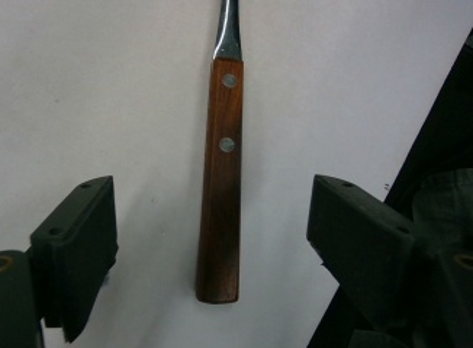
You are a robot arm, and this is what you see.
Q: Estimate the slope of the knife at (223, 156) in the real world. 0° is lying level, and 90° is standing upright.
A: 0 degrees
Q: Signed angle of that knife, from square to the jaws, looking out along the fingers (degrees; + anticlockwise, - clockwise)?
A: -4
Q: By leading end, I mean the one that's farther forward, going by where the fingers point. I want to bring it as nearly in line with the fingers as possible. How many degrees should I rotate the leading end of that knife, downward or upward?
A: turn it 65 degrees downward
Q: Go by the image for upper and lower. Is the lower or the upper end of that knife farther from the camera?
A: the upper end
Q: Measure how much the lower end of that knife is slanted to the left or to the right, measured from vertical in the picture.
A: 3 degrees to the left
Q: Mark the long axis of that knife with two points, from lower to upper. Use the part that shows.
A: (214, 303) and (231, 0)
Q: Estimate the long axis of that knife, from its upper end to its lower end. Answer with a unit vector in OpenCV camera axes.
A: x=-0.05, y=0.99, z=-0.13
